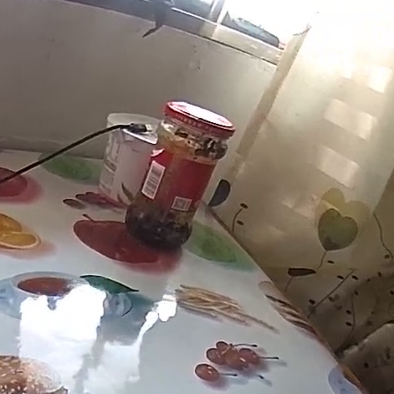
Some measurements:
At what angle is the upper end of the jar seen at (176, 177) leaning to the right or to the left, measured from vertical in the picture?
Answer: right by 21 degrees
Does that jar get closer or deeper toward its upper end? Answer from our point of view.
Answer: closer
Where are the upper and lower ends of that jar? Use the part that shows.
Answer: (203, 108) and (150, 246)
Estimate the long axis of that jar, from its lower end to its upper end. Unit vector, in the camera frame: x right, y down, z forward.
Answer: [0.35, -0.89, -0.30]
